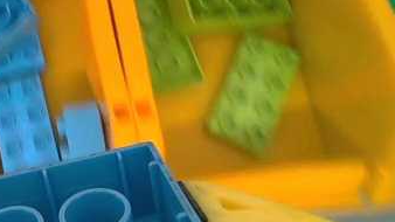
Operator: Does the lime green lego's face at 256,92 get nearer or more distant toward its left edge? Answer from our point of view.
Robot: nearer
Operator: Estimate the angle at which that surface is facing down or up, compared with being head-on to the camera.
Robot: 13° up
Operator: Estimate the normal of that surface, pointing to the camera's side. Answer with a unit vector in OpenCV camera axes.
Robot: [0.22, -0.17, -0.96]
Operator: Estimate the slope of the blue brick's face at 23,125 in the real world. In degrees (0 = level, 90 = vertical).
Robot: 5°
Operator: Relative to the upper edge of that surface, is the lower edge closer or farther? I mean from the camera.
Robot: closer
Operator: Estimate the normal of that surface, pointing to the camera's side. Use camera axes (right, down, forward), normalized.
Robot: [0.22, -0.25, -0.94]
